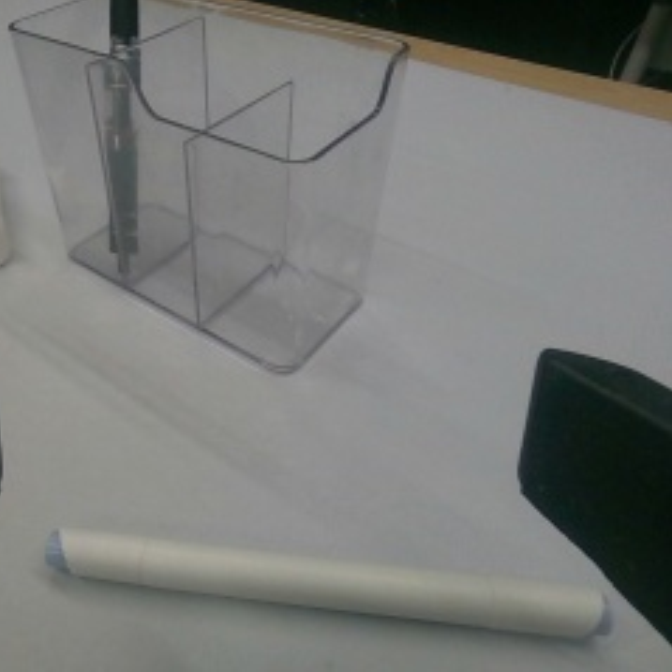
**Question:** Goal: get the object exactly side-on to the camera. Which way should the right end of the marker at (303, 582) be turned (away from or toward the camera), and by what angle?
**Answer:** Turn it toward the camera by 4°.

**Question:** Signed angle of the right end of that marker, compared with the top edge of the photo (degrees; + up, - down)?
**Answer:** -7

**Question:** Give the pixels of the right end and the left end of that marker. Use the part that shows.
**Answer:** (607, 619) and (46, 550)

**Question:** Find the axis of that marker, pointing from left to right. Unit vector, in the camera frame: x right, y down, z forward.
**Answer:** (0.99, 0.07, 0.09)

